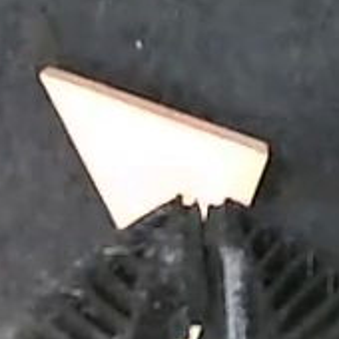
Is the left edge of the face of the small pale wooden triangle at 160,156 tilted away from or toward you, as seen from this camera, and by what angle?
8° away
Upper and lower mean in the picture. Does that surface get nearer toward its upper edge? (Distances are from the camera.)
yep
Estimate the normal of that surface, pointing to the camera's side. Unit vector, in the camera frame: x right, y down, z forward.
x=-0.12, y=0.37, z=-0.92
